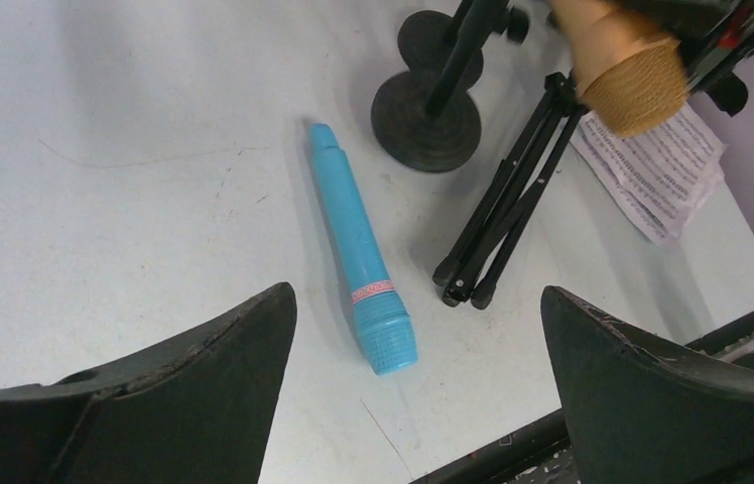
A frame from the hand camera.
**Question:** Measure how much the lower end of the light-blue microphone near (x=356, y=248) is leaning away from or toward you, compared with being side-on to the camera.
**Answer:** 22 deg toward.

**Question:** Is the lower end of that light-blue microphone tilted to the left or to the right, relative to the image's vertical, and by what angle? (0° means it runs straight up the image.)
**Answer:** 19 deg right.

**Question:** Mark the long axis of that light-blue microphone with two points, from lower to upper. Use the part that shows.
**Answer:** (x=397, y=370) and (x=313, y=123)

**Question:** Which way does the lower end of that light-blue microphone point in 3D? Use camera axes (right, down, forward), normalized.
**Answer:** [0.32, 0.88, -0.35]

